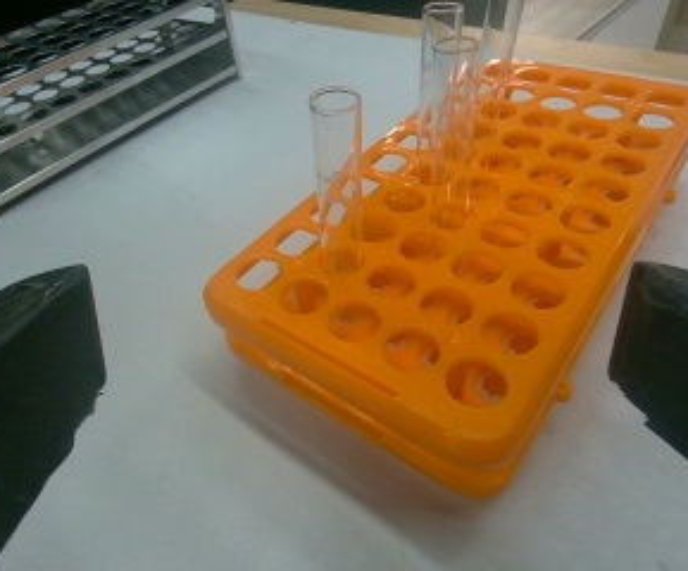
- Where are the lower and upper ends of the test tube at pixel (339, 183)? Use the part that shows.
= (340, 274) and (338, 86)
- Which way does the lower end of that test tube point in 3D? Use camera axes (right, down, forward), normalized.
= x=0.00, y=0.64, z=0.77
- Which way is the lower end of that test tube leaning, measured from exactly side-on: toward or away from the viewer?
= away
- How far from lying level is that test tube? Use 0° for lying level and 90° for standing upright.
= 83 deg
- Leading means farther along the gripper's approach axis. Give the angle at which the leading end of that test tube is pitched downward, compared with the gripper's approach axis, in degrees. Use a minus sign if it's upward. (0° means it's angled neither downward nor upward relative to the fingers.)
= 58
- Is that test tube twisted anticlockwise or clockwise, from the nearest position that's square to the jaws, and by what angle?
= 3 deg anticlockwise
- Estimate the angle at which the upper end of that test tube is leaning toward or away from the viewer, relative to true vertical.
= 6 deg toward
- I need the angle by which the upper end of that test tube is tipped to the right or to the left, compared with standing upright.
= 4 deg right
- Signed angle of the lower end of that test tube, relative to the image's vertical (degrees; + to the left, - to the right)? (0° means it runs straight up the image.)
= -1
